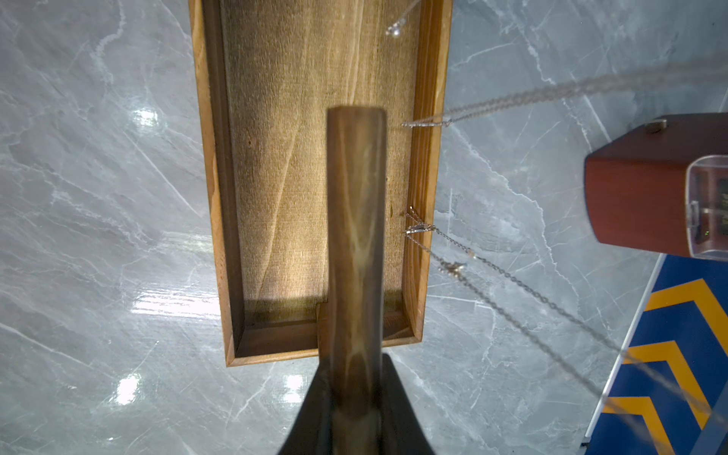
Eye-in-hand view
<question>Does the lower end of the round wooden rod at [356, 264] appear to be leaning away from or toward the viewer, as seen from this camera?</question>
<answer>Away</answer>
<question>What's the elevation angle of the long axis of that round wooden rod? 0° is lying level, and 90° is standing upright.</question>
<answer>4°</answer>
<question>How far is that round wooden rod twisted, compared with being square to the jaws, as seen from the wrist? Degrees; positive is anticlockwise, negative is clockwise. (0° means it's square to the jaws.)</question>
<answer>1</answer>
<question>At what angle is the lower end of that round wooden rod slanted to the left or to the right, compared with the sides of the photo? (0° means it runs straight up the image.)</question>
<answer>1° right</answer>
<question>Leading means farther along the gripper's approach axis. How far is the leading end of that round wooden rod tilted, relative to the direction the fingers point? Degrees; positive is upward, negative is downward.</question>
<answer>73</answer>
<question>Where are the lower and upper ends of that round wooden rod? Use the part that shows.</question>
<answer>[358, 454] and [355, 106]</answer>
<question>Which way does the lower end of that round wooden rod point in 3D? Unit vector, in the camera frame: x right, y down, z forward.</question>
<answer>[0.00, 0.98, 0.19]</answer>
